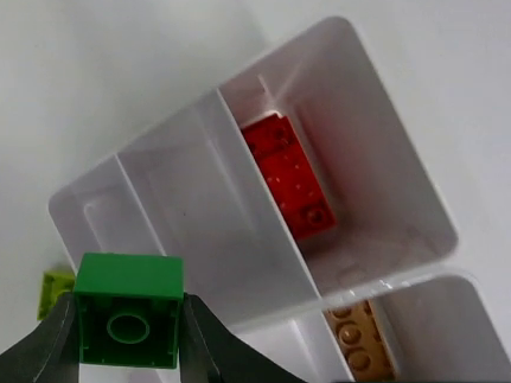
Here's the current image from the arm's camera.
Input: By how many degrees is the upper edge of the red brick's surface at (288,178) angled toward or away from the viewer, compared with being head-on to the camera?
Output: 3 deg away
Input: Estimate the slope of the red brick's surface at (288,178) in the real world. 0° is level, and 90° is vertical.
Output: 11 deg
